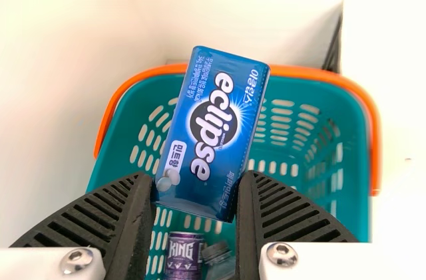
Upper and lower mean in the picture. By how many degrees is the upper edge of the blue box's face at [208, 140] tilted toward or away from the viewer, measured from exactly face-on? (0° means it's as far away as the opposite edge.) Away by 7 deg.
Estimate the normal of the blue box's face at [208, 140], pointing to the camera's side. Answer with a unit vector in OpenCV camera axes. x=0.02, y=-0.12, z=-0.99
